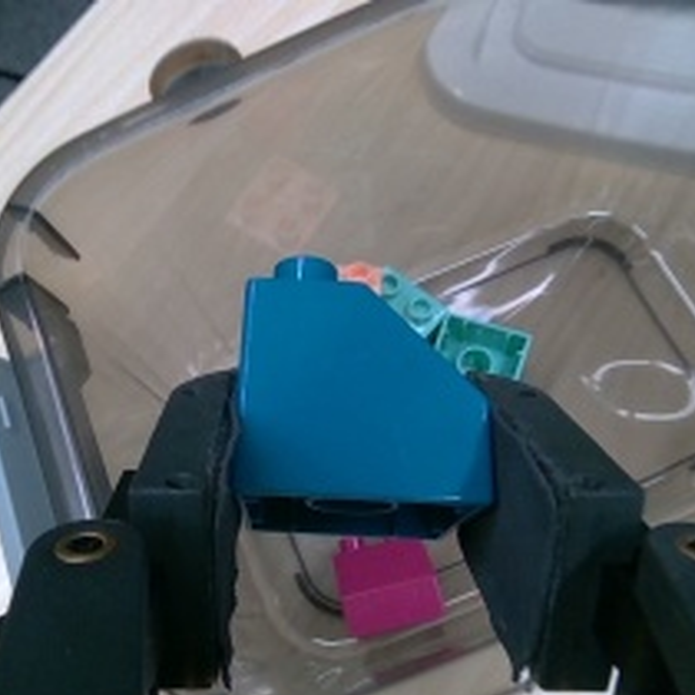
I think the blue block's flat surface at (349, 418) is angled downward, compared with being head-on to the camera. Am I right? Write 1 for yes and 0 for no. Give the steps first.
Normal (right, down, forward): x=0.01, y=-0.54, z=-0.84
Result: 0

